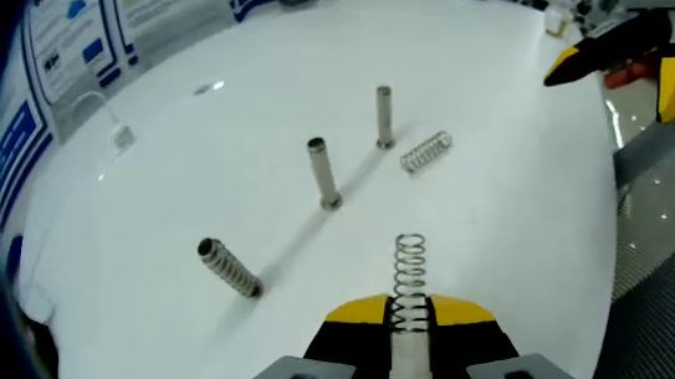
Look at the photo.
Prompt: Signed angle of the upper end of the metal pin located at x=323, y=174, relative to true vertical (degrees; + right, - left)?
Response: 0

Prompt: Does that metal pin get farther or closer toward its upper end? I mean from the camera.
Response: Closer

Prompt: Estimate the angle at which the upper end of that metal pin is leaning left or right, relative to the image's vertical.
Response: Left by 15°

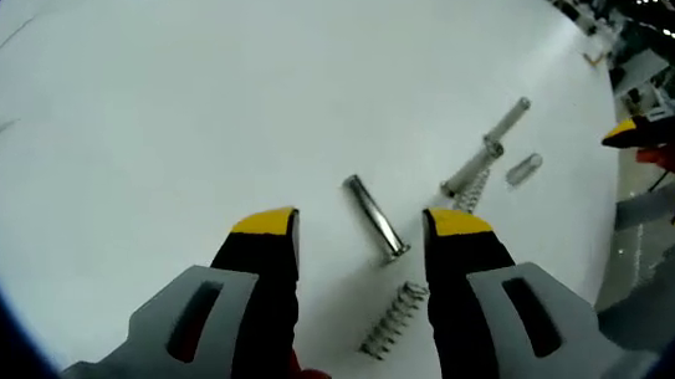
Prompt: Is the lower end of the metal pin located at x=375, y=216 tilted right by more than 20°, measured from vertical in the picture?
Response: Yes

